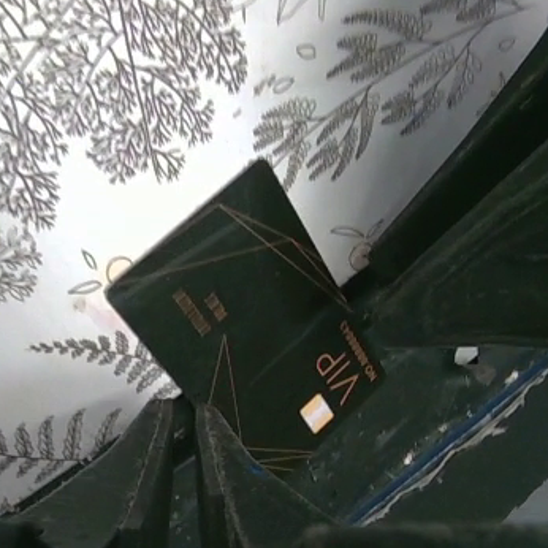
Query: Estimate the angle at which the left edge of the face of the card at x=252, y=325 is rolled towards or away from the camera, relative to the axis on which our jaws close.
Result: Towards by 26°
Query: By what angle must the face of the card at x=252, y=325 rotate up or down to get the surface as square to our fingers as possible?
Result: Turn it down by 31°
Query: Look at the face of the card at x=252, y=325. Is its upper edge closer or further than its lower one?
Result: Closer
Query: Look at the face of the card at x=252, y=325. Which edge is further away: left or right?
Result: Right
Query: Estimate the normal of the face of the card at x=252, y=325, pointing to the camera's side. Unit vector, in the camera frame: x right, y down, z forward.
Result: x=0.55, y=0.21, z=-0.81
